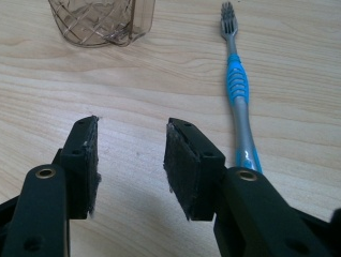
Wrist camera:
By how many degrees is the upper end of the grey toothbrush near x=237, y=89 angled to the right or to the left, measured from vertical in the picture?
left by 7 deg
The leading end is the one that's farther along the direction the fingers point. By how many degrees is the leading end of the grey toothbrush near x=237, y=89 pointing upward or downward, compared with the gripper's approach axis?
up by 40 deg
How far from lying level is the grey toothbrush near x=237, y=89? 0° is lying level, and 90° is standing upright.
1 deg
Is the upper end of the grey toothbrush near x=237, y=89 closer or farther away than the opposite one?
farther away
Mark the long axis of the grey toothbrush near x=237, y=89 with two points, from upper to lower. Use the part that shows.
x=226, y=2 and x=248, y=172
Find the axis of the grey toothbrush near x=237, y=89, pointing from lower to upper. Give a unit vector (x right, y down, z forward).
(0.06, -0.83, 0.55)
